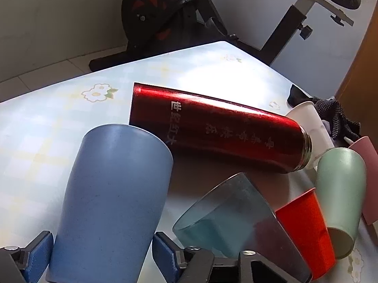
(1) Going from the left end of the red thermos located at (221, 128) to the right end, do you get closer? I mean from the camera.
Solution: No.
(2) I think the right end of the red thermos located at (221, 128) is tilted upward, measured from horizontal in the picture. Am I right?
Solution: No.
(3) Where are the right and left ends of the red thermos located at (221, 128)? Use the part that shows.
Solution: (310, 158) and (129, 105)
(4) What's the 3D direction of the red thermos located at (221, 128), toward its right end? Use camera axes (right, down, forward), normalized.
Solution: (0.94, 0.22, 0.27)
